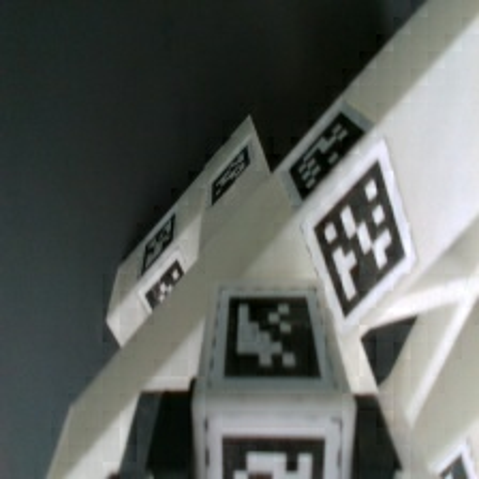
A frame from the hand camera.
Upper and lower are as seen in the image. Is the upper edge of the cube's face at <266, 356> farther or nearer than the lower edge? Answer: Farther
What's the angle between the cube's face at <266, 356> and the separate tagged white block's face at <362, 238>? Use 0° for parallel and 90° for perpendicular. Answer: 88°
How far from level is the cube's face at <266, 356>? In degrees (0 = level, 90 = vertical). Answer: 89°
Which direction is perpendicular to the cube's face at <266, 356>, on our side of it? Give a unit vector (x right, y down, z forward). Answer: [0.00, -0.92, -0.39]
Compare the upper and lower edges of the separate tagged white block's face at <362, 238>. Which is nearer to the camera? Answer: The upper edge
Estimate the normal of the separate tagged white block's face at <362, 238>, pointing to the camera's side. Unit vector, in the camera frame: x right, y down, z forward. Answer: [0.05, 0.35, -0.94]
